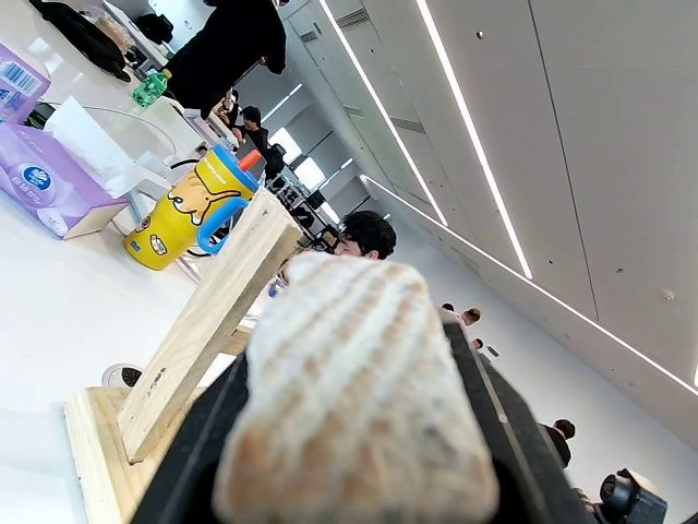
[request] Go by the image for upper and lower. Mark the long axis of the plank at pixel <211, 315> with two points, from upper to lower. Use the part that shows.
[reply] <283, 203> and <120, 458>
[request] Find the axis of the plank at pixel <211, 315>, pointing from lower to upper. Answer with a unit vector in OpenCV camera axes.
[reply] x=0.58, y=-0.80, z=-0.15
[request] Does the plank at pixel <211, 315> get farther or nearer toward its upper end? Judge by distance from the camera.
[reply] nearer
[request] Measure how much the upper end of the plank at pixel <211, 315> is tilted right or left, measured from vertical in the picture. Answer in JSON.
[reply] {"direction": "right", "degrees": 33}
